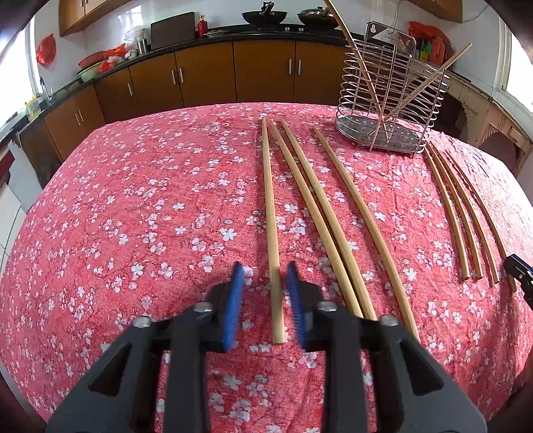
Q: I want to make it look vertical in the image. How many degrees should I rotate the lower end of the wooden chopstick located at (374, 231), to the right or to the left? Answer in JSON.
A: {"turn": "left", "degrees": 25}
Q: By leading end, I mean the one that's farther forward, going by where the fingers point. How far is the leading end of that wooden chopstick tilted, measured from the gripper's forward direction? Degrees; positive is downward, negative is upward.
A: -35
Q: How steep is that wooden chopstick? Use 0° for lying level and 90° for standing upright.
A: 0°
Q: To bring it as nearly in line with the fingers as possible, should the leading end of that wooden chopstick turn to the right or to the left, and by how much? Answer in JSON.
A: {"turn": "right", "degrees": 9}
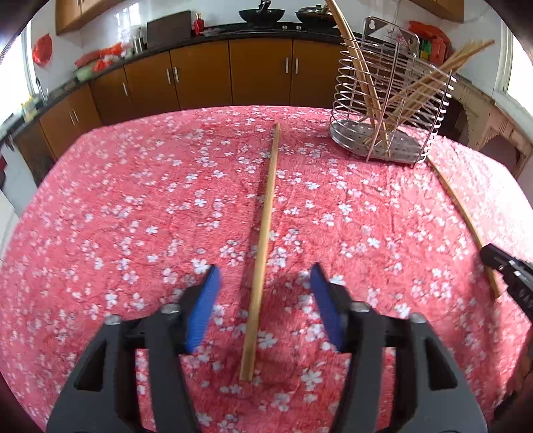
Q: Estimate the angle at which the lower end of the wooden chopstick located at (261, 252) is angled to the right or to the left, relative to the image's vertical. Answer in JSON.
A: {"direction": "left", "degrees": 7}
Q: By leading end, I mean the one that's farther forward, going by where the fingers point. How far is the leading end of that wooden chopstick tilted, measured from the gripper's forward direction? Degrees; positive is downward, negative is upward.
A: -37
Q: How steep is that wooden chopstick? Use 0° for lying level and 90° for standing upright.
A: 0°
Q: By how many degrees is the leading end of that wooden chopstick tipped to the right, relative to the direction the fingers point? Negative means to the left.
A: 7
